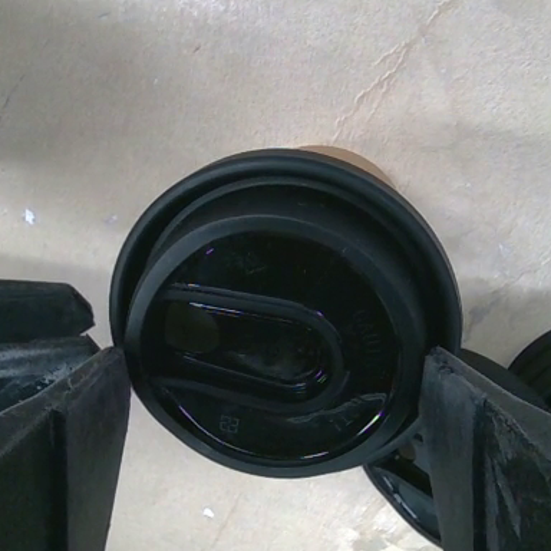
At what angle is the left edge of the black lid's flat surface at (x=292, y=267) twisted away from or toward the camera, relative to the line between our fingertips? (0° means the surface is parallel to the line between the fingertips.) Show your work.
Normal (right, down, forward): [-0.13, 0.31, -0.94]
Line between the fingertips: [1.00, 0.00, -0.01]
Result: 7° away from the camera
